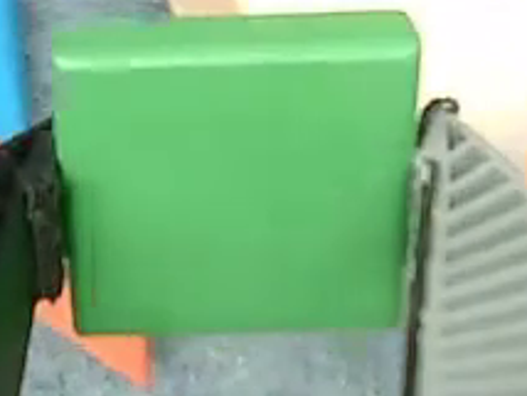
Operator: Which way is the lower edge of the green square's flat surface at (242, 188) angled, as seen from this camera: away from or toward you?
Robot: Away from me
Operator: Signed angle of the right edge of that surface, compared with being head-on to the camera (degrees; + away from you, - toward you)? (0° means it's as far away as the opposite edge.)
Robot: 2
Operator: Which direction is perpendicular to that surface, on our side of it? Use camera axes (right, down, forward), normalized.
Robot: x=0.05, y=0.56, z=-0.83
